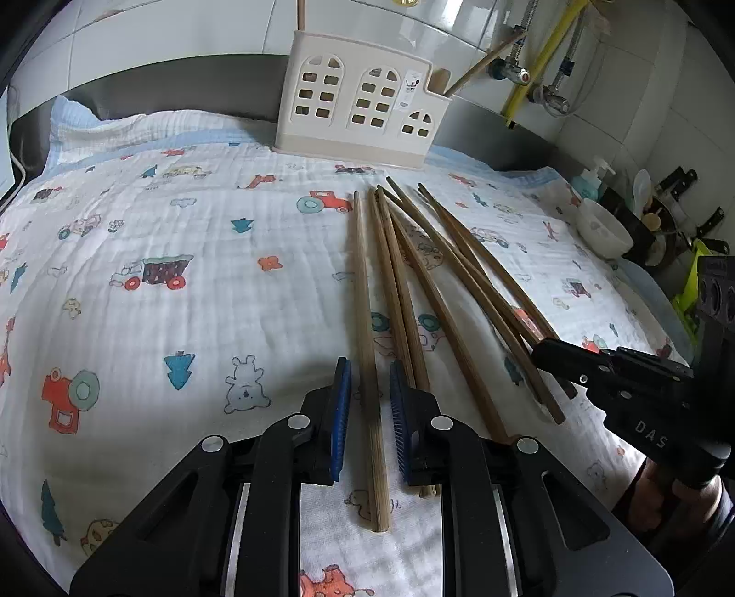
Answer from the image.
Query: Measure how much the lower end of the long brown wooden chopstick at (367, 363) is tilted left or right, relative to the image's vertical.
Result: right by 4°
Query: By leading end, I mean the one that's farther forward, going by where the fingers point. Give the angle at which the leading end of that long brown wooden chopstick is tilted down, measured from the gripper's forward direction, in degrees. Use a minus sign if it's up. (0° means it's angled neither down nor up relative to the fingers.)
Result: -34
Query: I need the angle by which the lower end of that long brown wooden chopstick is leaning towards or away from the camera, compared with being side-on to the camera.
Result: towards the camera by 41°
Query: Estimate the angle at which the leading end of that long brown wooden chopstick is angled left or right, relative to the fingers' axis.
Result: left by 4°
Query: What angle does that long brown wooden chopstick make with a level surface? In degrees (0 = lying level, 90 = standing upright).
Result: 0°
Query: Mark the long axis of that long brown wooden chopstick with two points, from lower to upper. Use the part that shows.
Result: (381, 532) and (356, 191)
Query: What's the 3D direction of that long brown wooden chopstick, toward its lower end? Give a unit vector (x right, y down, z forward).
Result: (0.06, 0.76, -0.65)
